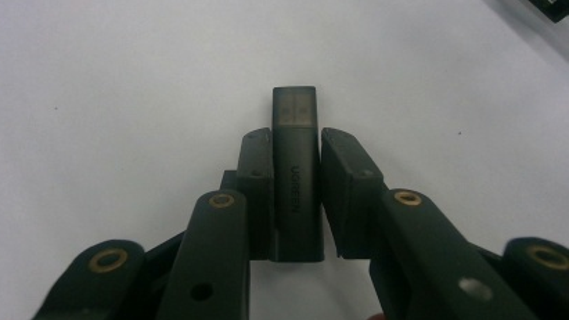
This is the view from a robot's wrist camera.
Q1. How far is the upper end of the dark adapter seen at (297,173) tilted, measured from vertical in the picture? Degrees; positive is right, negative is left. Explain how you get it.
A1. Ends: upper (294,87); lower (300,261)
Result: -2

